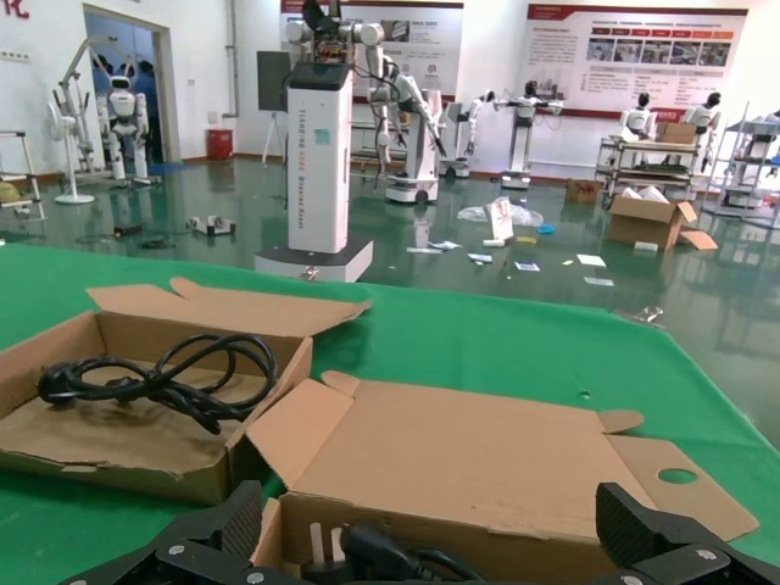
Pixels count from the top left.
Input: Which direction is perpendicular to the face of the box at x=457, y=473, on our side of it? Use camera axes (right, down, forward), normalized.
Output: x=0.10, y=-0.98, z=-0.15
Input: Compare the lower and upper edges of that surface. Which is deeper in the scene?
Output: upper
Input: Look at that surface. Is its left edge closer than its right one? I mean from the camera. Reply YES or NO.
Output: YES
